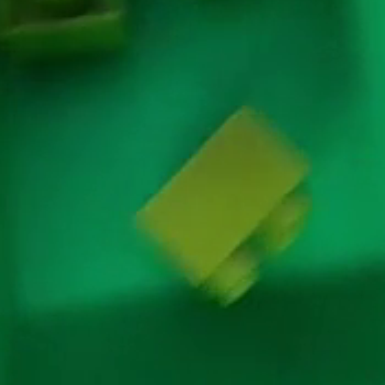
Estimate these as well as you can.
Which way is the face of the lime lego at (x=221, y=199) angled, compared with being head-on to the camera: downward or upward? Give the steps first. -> Normal (right, down, forward): [-0.02, -0.18, -0.98]
Result: Up.
